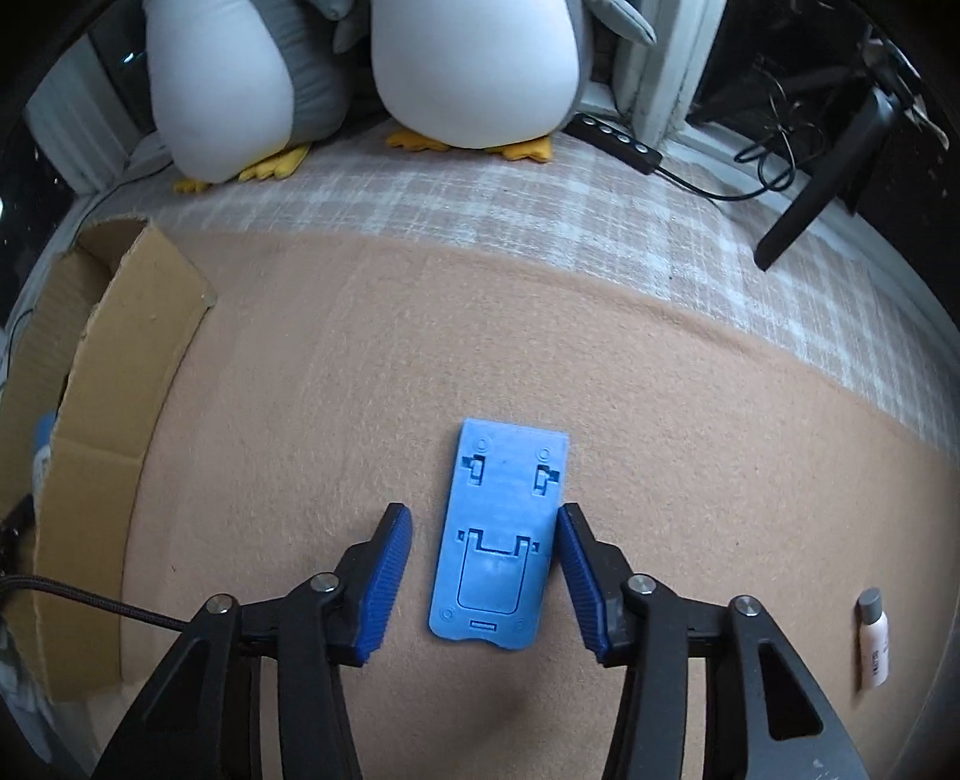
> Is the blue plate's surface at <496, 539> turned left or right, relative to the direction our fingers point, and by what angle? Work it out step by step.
Normal (right, down, forward): (-0.03, -0.33, -0.94)
Fingers: (0.00, -0.19, 0.98)
Result: 2° left
